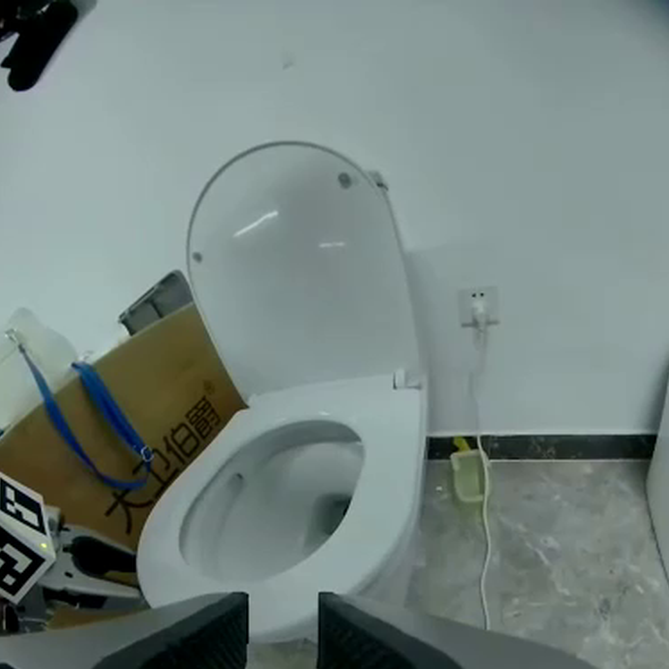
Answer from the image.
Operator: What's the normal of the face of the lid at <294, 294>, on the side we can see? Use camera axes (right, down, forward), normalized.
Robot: [-0.28, 0.27, -0.92]
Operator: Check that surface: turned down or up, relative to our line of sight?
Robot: down
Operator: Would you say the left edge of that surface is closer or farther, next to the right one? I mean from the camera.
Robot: farther
